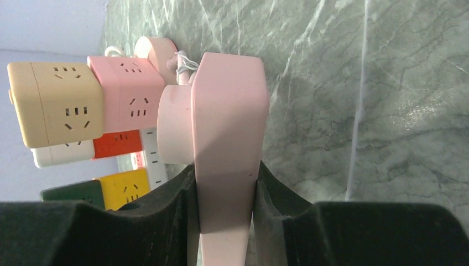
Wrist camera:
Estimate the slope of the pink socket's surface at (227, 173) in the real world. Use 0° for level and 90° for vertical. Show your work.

Normal (right, down, forward): x=-0.01, y=0.59, z=-0.81
Up: x=-0.80, y=0.13, z=-0.58
Result: 56°.

